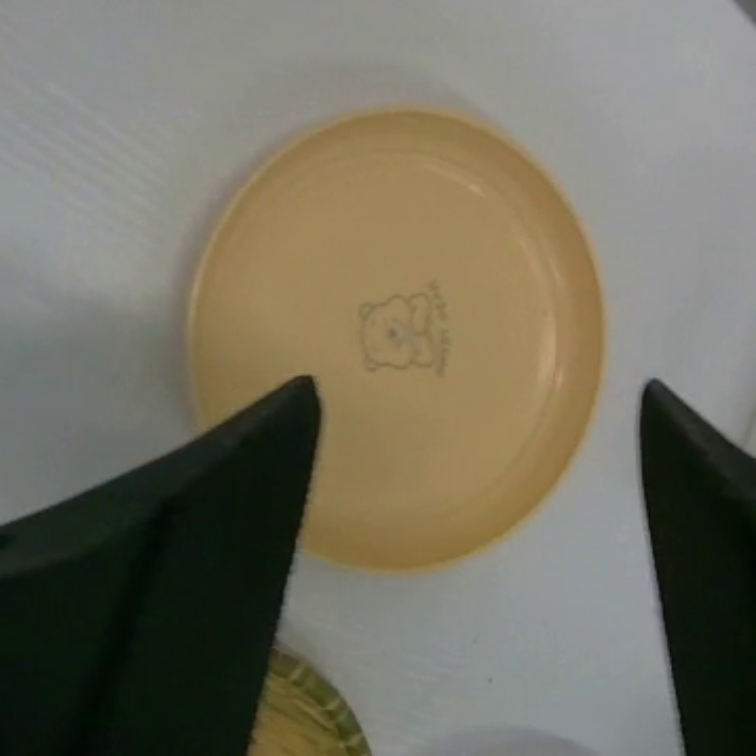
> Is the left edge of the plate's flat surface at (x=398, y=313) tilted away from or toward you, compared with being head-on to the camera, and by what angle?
Toward by 27°.
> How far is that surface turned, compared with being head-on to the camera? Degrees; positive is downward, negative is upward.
1
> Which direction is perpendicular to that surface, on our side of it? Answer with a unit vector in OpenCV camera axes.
[0.43, 0.09, -0.90]
